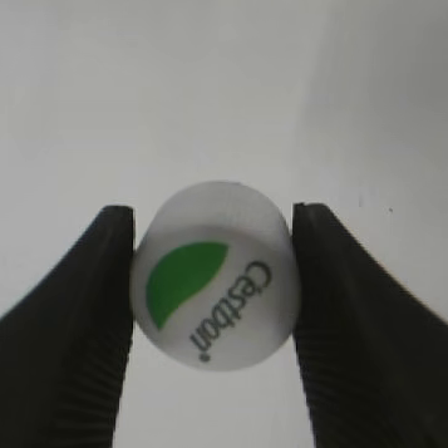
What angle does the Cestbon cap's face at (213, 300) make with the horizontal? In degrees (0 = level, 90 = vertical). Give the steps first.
Normal (right, down, forward): (-0.04, 0.50, -0.86)
Up: (-0.07, 0.37, -0.93)
Result: 9 degrees
